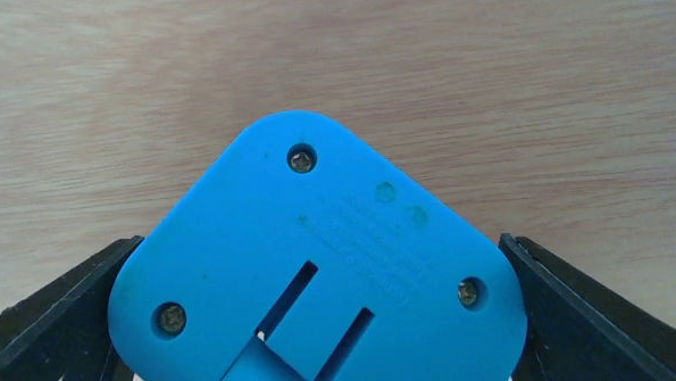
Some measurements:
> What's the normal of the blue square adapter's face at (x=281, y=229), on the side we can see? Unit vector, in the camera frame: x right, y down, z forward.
[0.12, -0.19, -0.97]
